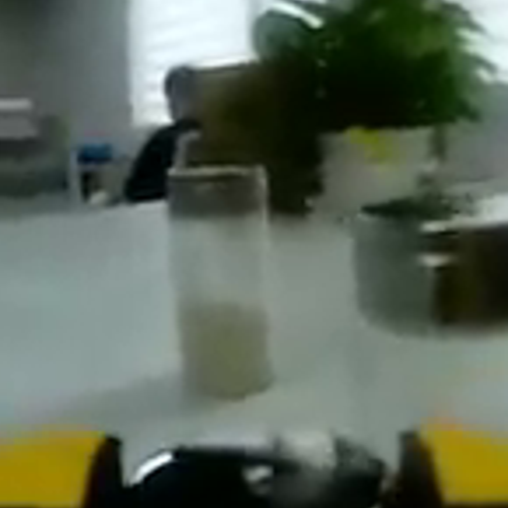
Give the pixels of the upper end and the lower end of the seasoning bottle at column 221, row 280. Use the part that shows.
column 213, row 164 and column 230, row 395
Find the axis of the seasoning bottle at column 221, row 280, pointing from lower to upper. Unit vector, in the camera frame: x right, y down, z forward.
(-0.06, -0.98, -0.20)
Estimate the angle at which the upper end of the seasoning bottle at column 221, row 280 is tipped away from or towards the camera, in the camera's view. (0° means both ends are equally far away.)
Towards by 14°
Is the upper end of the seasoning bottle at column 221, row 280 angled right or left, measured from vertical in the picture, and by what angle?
Left by 4°
